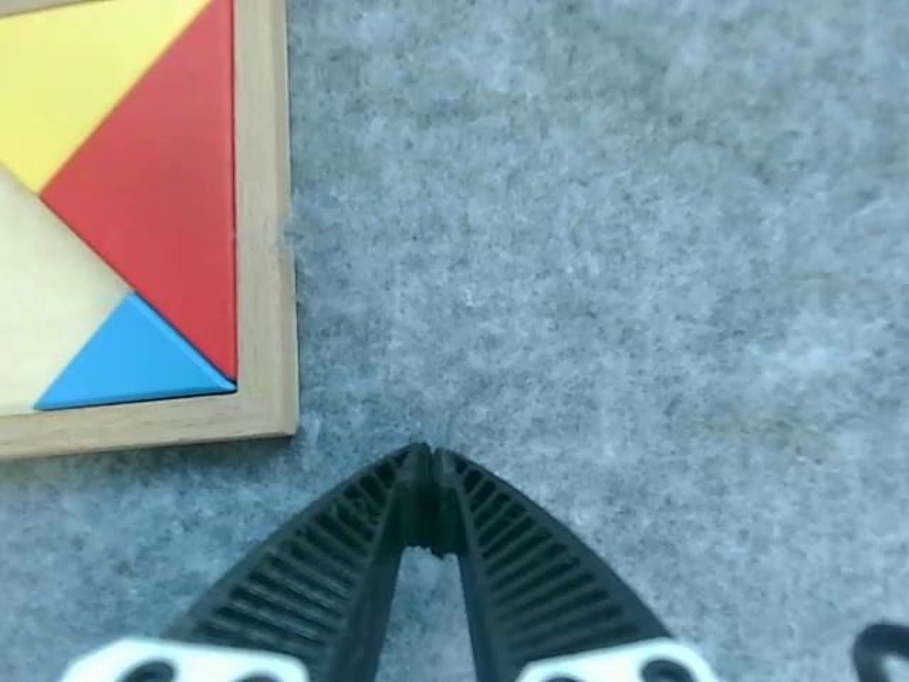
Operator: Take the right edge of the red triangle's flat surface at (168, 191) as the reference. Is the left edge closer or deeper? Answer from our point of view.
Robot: Deeper
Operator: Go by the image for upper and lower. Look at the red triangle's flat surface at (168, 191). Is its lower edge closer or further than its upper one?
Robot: Closer
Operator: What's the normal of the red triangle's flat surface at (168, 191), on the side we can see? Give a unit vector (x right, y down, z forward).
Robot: (-0.15, -0.17, -0.97)
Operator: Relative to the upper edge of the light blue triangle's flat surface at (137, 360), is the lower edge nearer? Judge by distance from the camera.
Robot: Yes
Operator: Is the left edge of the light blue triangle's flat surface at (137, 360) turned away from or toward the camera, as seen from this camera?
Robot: Away
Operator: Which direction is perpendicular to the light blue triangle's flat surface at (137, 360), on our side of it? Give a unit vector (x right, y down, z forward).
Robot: (-0.18, -0.14, -0.97)
